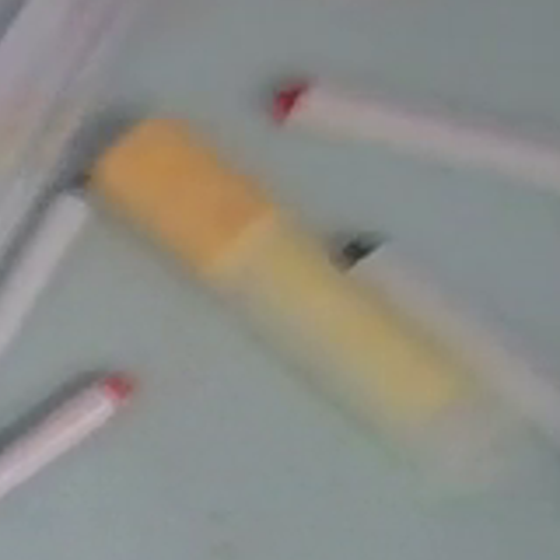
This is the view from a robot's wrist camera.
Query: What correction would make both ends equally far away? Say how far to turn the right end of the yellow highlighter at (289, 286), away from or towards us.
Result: Turn it towards us by 2°.
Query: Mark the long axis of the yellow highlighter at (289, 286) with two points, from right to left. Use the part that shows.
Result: (469, 443) and (119, 138)
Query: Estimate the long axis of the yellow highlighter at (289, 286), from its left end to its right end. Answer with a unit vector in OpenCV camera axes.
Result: (0.71, 0.71, 0.03)
